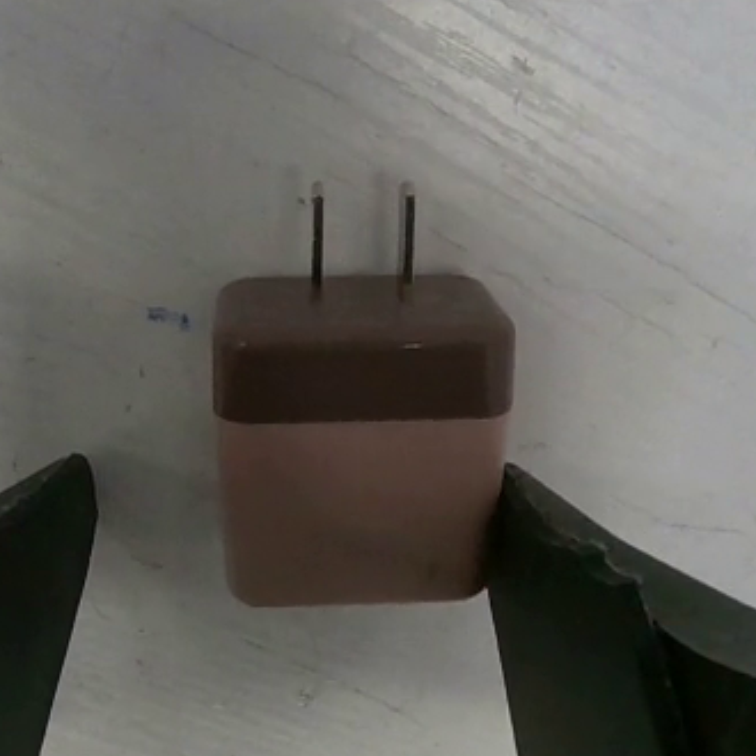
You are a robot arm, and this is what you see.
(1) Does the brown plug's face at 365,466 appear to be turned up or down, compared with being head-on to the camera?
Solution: Down
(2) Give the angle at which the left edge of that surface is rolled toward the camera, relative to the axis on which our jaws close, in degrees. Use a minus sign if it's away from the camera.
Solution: 3
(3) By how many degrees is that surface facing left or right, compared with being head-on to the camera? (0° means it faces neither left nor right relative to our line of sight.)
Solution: 6° right
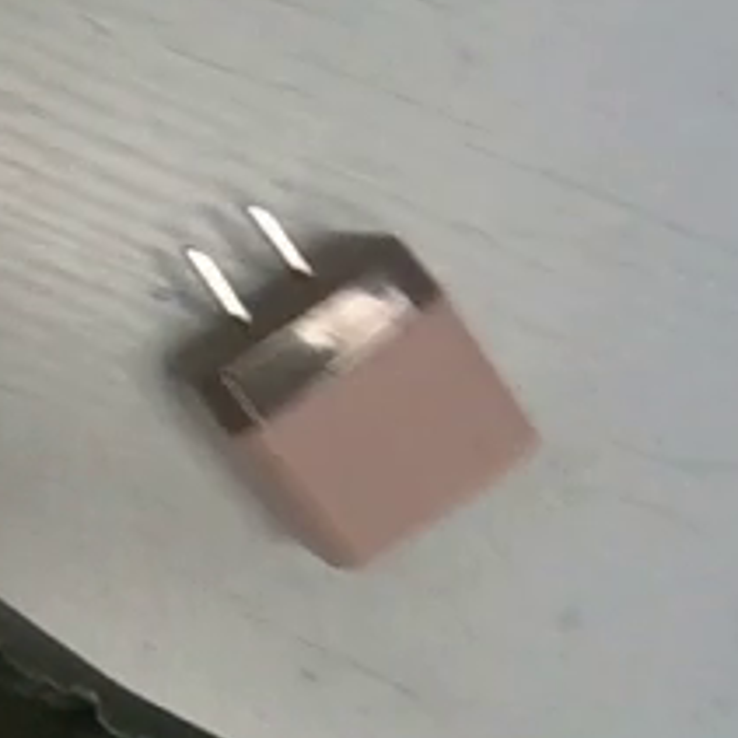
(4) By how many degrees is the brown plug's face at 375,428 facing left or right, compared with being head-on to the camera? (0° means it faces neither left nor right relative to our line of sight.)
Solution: 23° right
